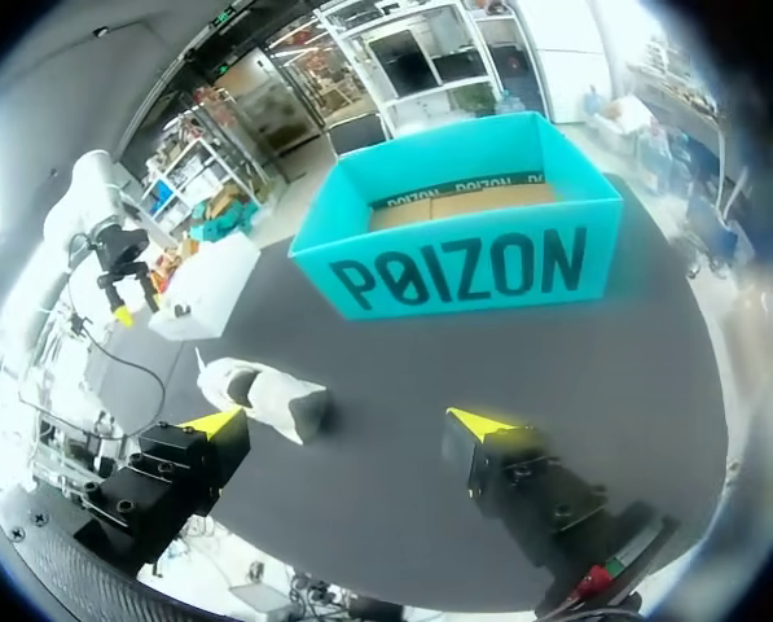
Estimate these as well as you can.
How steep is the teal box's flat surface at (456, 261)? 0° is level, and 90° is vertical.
88 degrees

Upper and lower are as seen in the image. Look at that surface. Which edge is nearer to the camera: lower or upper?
upper

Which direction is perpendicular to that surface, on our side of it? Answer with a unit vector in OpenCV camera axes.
[-0.17, 0.83, -0.54]

